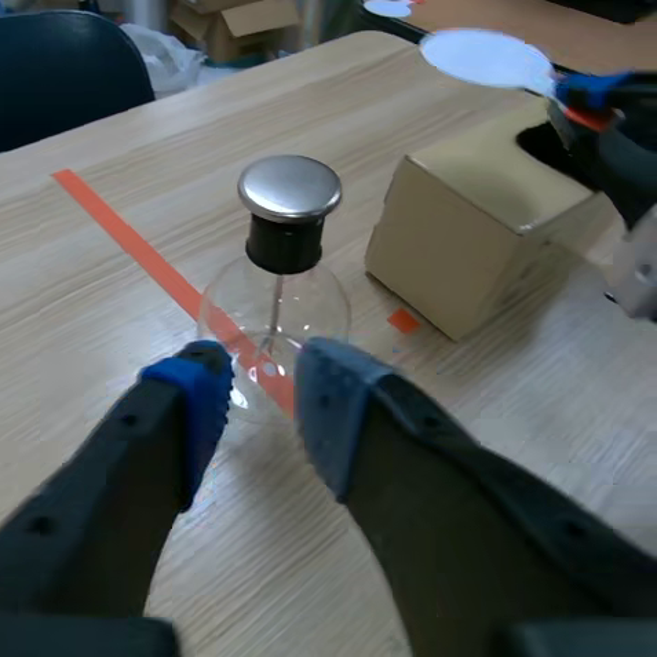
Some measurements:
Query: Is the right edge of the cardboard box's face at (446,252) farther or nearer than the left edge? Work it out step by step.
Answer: Normal (right, down, forward): (-0.71, 0.40, -0.58)
Result: nearer
